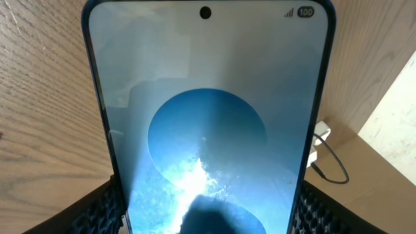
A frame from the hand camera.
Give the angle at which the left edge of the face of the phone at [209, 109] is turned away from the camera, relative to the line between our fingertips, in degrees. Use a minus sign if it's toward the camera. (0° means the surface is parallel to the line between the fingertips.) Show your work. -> Normal (right, down, forward): x=-0.05, y=0.38, z=-0.92
Line between the fingertips: x=1.00, y=0.01, z=-0.01
Result: 2
